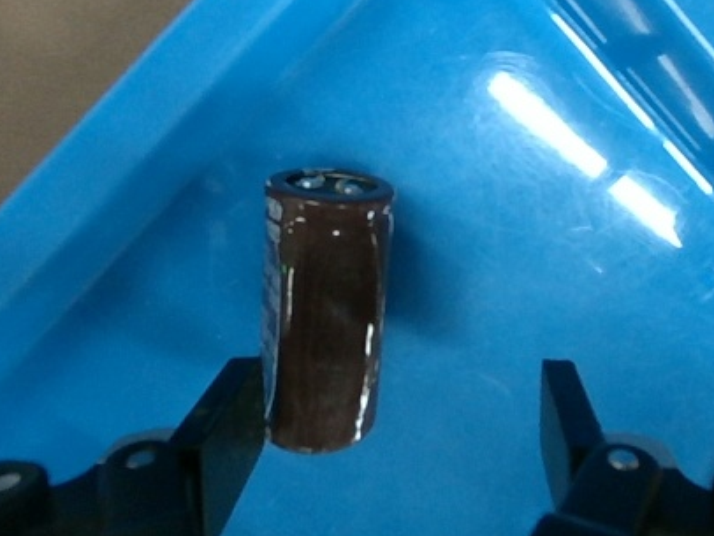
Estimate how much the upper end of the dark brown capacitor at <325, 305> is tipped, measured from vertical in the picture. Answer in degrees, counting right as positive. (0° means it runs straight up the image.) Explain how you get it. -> Ends: upper <329, 170>; lower <322, 450>
Result: 1
